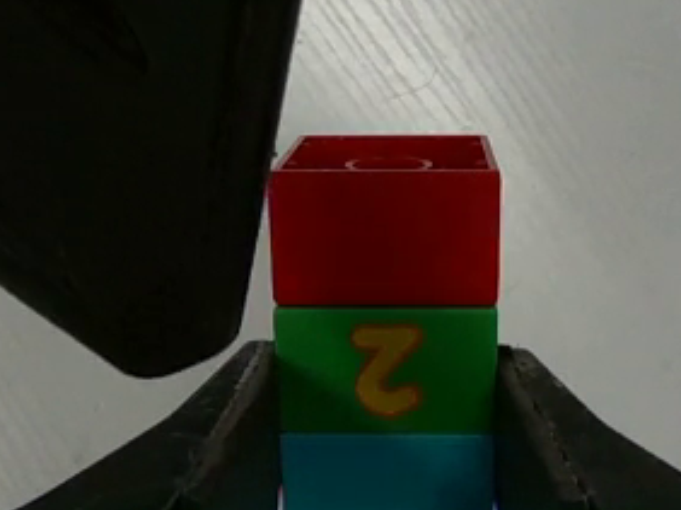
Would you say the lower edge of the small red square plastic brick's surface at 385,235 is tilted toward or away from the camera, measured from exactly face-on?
away
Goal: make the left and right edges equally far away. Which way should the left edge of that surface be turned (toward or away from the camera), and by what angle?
turn it toward the camera by 2 deg
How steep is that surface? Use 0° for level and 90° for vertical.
20 deg
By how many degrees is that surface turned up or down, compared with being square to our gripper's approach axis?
up by 39 deg
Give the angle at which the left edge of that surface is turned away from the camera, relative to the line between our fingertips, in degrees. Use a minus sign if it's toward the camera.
1
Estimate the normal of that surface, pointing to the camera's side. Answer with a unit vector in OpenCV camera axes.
(-0.07, 0.20, -0.98)
